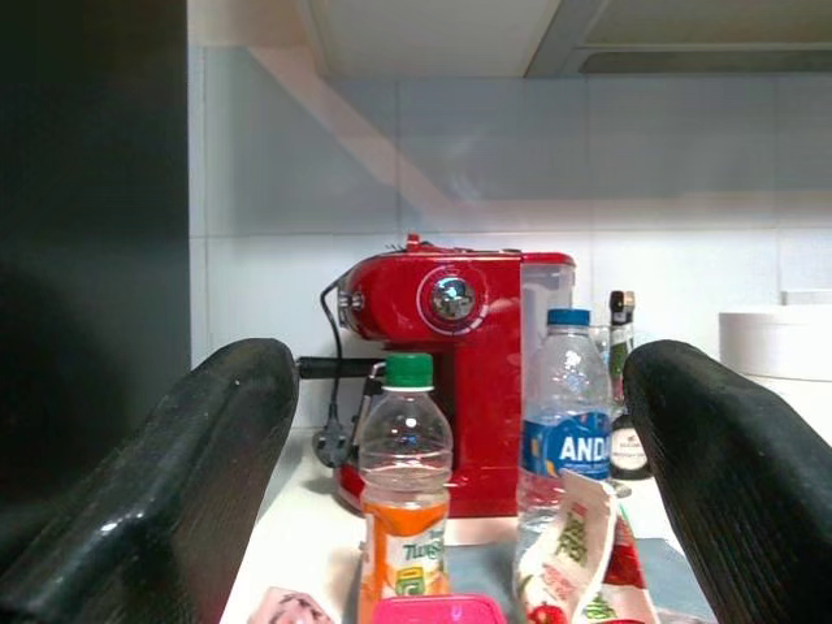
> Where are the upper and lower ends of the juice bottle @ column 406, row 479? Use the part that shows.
column 406, row 353 and column 405, row 623
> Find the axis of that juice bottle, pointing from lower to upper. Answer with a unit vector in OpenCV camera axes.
[0.00, -0.99, 0.14]
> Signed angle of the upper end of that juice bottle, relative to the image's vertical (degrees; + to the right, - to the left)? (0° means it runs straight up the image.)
0
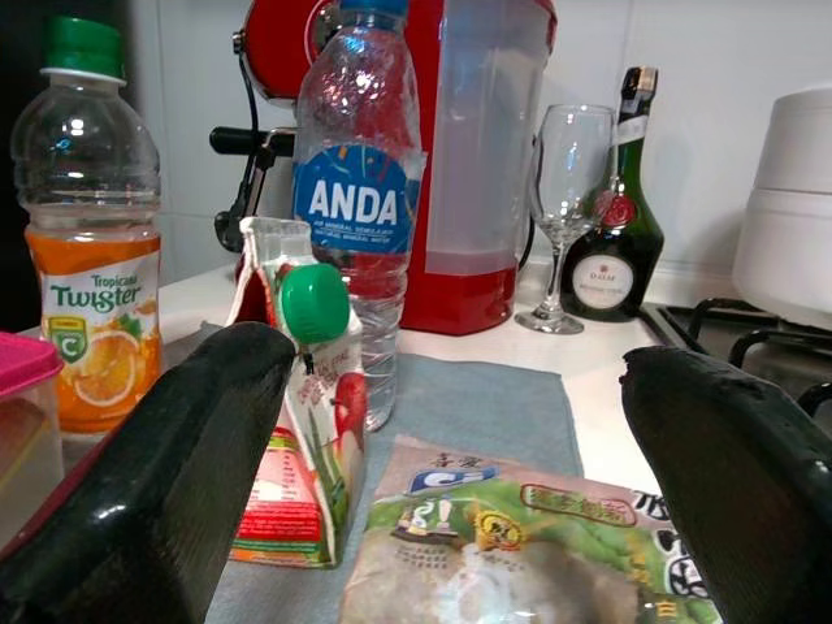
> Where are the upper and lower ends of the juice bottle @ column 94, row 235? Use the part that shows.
column 69, row 17 and column 116, row 429
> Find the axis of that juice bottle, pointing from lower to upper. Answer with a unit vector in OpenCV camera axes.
[-0.01, -0.98, -0.18]
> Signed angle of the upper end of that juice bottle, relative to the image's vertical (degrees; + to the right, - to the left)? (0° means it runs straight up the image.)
-7
